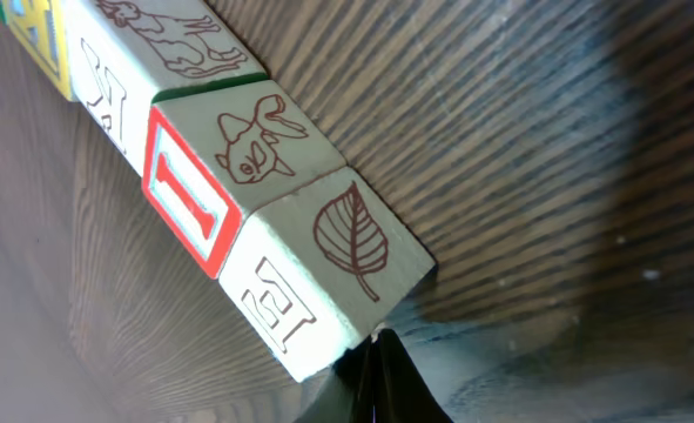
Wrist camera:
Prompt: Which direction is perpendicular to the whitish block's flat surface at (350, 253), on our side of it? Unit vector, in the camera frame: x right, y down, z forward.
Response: (0.37, -0.49, -0.79)

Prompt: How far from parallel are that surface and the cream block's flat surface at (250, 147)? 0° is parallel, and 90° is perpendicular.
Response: 2 degrees

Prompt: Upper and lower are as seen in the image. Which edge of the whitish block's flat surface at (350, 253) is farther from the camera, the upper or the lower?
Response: upper

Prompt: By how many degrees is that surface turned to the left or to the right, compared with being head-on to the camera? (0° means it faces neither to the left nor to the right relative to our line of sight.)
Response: 24 degrees right

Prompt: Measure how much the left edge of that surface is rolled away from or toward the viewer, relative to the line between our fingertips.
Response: 25 degrees toward

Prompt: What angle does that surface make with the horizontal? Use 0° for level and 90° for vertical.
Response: 83 degrees

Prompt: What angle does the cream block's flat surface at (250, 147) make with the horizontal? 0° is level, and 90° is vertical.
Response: 82 degrees

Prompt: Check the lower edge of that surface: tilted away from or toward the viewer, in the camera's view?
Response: toward

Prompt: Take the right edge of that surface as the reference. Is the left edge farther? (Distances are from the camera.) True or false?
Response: false

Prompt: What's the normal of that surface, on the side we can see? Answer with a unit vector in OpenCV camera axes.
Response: (0.34, -0.49, -0.80)

